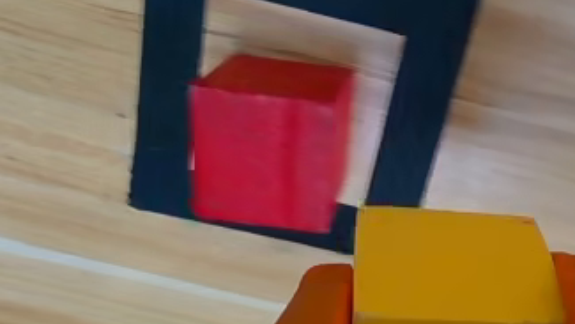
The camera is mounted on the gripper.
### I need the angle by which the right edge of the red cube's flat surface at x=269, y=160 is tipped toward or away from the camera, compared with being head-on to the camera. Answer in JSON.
{"direction": "toward", "degrees": 12}

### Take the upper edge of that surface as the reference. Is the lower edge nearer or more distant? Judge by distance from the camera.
more distant

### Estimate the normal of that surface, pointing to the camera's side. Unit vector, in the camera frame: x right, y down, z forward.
x=-0.17, y=0.43, z=-0.88

